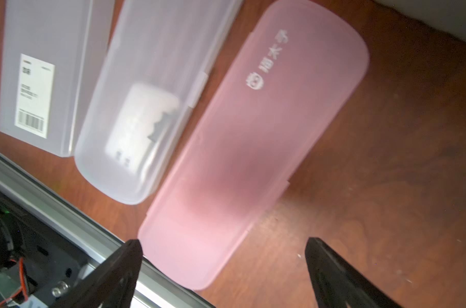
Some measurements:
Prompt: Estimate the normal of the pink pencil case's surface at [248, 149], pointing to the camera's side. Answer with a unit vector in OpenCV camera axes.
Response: x=-0.11, y=0.13, z=-0.99

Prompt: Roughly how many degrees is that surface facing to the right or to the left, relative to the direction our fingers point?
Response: 8° left

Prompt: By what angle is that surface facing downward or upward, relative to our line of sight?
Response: 6° down

